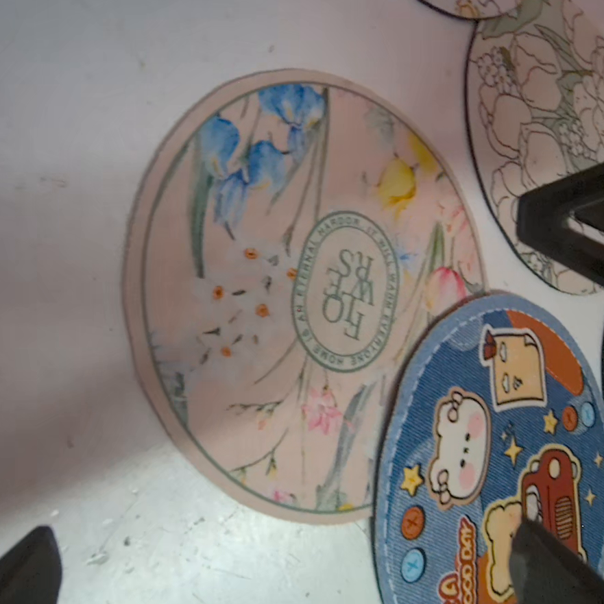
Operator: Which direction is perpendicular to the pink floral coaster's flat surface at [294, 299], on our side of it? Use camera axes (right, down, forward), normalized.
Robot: x=0.50, y=-0.08, z=-0.86
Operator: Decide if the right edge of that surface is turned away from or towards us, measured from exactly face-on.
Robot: away
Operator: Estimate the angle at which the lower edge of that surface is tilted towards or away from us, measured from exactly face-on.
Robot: towards by 6 degrees
